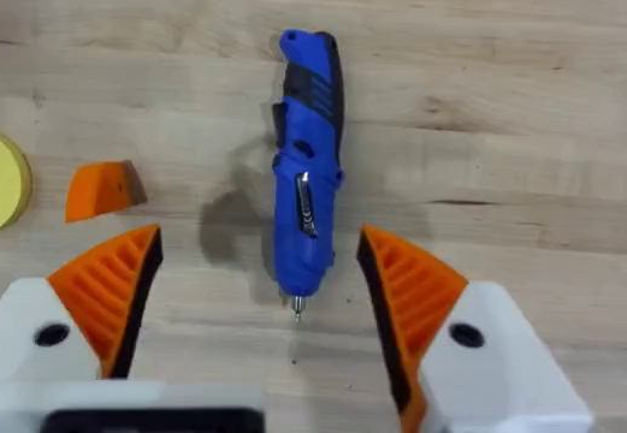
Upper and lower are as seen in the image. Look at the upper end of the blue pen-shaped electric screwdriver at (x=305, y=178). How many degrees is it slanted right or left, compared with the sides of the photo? Right by 3 degrees.
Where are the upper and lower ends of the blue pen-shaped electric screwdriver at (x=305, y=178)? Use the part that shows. (x=314, y=30) and (x=296, y=319)
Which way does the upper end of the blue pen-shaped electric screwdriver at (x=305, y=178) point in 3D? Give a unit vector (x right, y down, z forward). (0.06, -1.00, -0.04)
